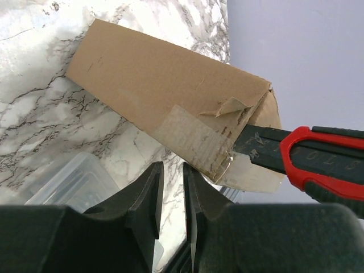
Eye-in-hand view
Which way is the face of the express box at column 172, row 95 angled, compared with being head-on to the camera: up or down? Up
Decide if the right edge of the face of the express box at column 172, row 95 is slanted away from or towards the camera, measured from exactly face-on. Towards the camera
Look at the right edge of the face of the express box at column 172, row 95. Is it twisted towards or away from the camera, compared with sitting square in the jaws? Towards the camera
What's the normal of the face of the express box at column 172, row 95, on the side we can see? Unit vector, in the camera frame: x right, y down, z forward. [-0.50, -0.23, -0.83]
